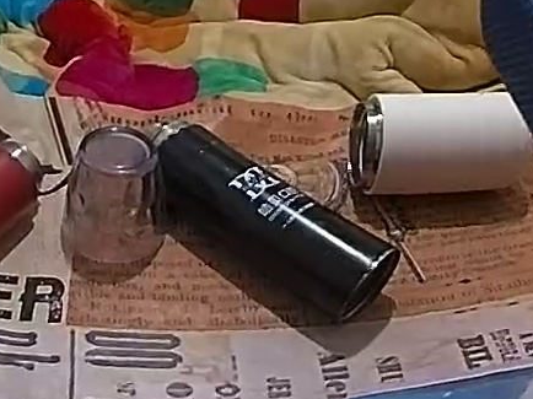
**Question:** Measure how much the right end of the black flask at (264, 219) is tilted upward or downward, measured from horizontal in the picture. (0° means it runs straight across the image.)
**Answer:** Down by 36 degrees

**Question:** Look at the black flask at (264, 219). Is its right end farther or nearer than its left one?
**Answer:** Nearer

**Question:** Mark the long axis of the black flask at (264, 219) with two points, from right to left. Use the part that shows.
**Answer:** (378, 297) and (154, 135)

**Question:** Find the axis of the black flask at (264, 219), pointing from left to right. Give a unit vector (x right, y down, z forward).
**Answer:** [0.72, 0.56, -0.40]

